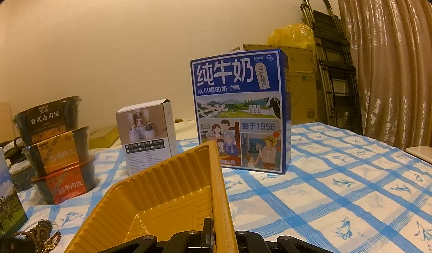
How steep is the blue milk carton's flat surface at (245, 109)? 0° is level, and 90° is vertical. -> 89°
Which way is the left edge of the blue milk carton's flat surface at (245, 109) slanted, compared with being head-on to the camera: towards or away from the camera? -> away
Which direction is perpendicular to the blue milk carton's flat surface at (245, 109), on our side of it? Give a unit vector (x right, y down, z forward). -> x=-0.48, y=0.18, z=-0.86
